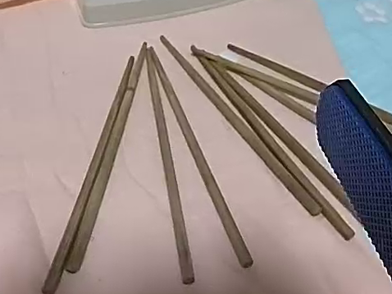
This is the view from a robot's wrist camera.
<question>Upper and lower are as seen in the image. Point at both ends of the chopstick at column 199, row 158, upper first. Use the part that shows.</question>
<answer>column 150, row 47 and column 248, row 266</answer>
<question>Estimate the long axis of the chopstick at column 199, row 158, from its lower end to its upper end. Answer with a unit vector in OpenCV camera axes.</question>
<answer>(-0.31, -0.68, 0.66)</answer>
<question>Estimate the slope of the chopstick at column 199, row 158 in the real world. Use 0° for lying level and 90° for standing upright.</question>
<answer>0 degrees</answer>
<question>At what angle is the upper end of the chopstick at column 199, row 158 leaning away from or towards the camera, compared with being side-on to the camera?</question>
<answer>away by 43 degrees</answer>
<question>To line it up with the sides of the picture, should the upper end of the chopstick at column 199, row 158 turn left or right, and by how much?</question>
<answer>turn it right by 24 degrees</answer>
